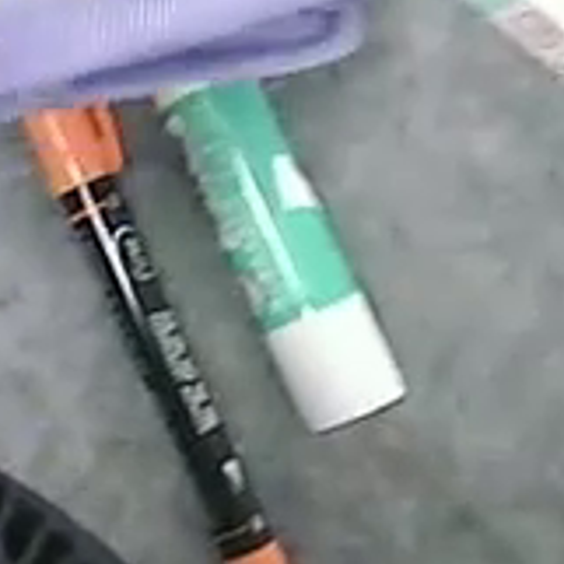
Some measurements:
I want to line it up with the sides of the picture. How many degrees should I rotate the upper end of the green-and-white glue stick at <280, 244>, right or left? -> Turn it right by 25°
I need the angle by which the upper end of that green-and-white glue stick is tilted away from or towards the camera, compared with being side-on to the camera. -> Away by 5°
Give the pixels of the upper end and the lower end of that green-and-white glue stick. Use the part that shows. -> <200, 75> and <361, 416>
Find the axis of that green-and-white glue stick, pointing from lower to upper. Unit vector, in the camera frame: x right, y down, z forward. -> (-0.42, -0.91, 0.06)
